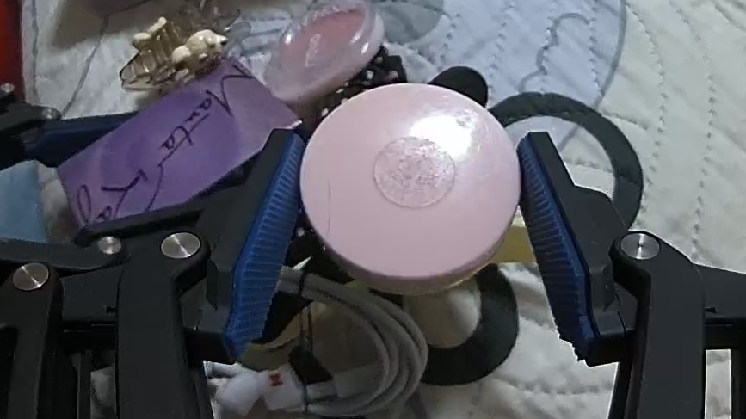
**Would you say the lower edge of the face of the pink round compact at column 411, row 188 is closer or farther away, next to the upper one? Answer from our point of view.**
closer

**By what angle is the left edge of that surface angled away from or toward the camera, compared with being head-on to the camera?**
4° away

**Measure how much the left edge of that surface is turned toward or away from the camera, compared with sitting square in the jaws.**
4° away

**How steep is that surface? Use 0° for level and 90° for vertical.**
6°

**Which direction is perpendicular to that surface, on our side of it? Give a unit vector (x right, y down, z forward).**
x=-0.13, y=-0.32, z=-0.94

